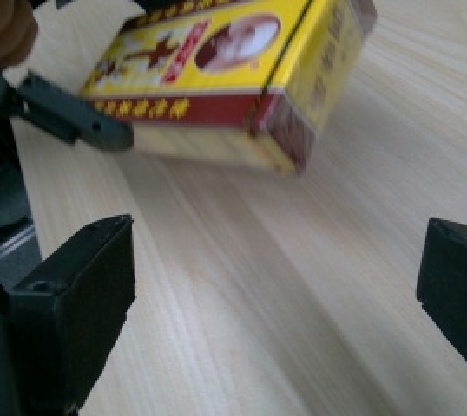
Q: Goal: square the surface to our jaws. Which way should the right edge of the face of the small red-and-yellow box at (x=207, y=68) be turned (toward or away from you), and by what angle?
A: turn it 34 degrees away from me
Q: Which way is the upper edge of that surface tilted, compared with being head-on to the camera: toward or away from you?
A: away
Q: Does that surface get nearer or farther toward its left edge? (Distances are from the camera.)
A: farther
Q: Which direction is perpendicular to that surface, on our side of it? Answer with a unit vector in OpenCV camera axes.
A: x=-0.57, y=-0.43, z=-0.70
